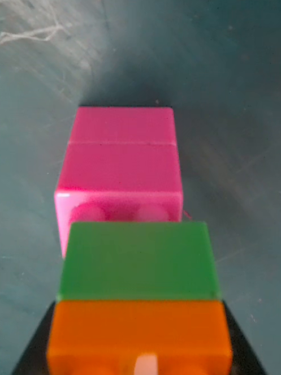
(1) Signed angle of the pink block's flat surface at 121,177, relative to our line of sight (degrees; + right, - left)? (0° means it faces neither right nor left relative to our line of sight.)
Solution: 2
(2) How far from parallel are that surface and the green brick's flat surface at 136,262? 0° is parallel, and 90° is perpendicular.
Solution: 2 deg.
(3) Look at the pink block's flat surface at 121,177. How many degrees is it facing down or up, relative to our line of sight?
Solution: Up by 46 deg.
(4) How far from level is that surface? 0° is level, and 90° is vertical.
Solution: 86 deg.
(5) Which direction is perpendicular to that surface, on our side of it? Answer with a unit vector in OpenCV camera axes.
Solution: x=0.05, y=-0.71, z=-0.71
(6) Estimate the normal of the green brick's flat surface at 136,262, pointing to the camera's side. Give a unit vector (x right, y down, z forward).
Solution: x=0.06, y=-0.68, z=-0.74
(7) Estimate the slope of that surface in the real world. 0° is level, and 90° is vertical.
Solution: 83 deg.
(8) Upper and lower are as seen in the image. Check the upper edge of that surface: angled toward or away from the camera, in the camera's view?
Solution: Away.
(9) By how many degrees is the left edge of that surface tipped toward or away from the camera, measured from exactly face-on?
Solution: Toward by 4 deg.
